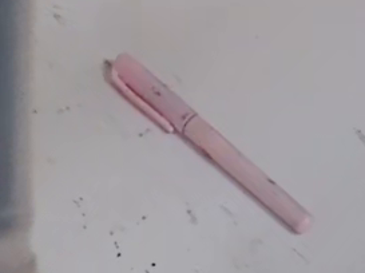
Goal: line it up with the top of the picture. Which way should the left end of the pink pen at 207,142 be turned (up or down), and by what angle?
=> Turn it 39 deg down.
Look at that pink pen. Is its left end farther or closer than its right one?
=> Farther.
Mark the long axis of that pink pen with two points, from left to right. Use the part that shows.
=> 109,62 and 309,225
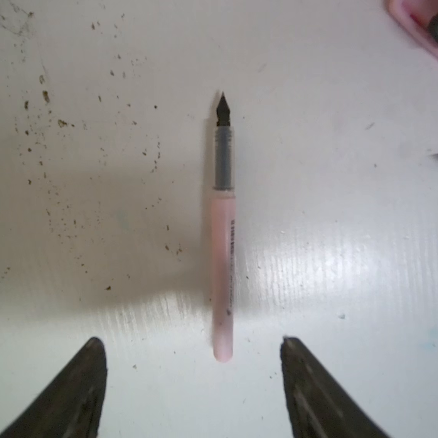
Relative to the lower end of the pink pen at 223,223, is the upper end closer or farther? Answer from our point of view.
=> Closer.
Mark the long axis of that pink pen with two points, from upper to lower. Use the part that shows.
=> 224,93 and 222,362
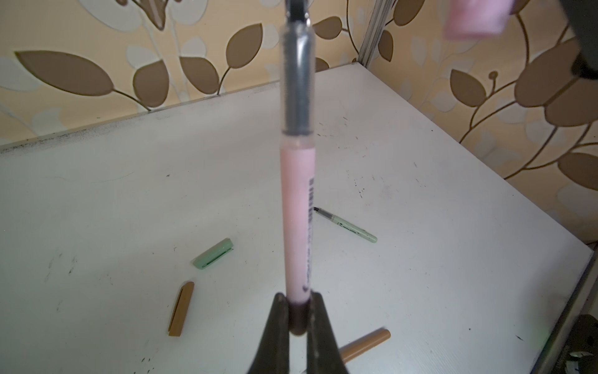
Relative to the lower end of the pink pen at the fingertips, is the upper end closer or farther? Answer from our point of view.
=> Closer.
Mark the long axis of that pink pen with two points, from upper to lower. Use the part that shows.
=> 293,0 and 299,334
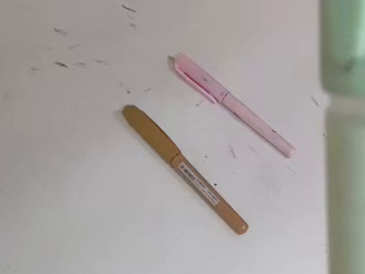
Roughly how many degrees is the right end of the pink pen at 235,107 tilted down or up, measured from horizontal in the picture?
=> 39 deg down.
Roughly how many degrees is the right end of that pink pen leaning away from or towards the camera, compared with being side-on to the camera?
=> 18 deg towards.
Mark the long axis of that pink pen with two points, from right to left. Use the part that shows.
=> 292,153 and 173,57
